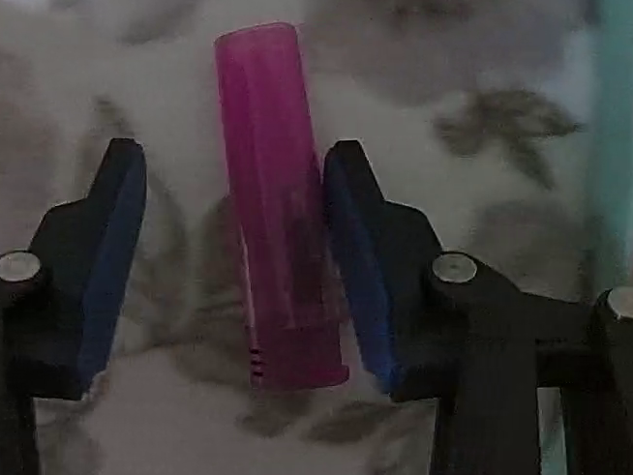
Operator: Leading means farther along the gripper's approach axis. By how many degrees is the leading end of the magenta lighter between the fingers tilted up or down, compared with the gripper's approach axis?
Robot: up by 53°
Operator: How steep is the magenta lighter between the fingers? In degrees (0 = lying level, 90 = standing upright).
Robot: 2°
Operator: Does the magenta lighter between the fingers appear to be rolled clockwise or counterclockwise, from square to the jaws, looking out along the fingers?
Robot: counterclockwise
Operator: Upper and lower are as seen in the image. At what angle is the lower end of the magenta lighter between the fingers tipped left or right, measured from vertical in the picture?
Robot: right by 8°
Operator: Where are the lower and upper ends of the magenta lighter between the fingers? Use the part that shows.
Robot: (301, 391) and (250, 27)
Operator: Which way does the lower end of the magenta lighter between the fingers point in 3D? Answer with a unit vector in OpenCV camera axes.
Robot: x=0.15, y=0.99, z=0.03
